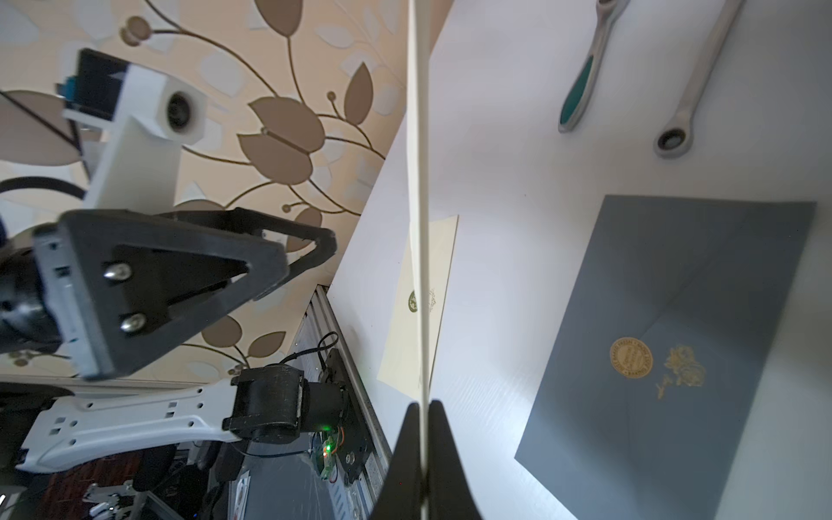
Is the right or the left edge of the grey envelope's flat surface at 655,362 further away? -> The left edge.
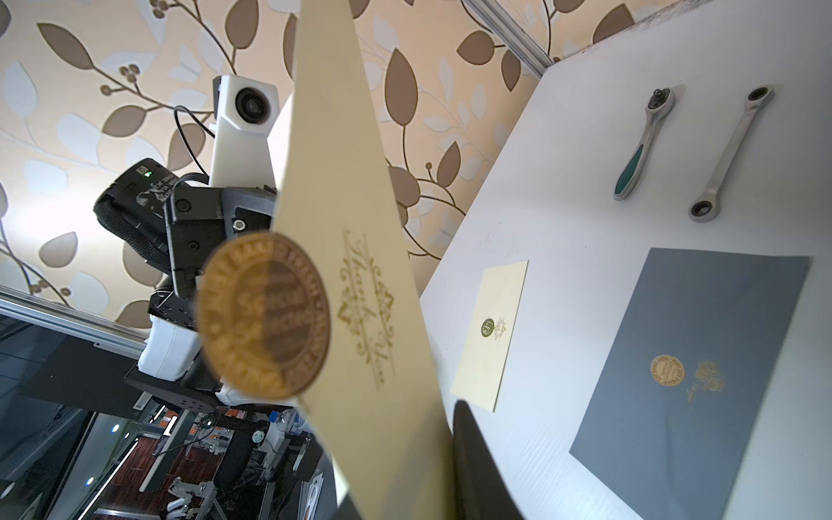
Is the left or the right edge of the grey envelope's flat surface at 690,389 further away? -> The left edge.
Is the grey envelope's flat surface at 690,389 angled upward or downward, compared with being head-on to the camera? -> Upward.
